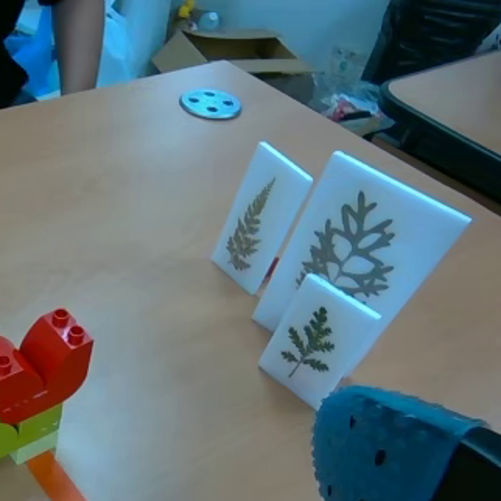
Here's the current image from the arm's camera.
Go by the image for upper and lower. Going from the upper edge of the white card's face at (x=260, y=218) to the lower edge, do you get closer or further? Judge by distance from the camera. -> further
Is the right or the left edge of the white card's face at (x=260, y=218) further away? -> left
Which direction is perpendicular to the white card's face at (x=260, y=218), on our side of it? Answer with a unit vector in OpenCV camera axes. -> (-0.62, 0.22, -0.76)
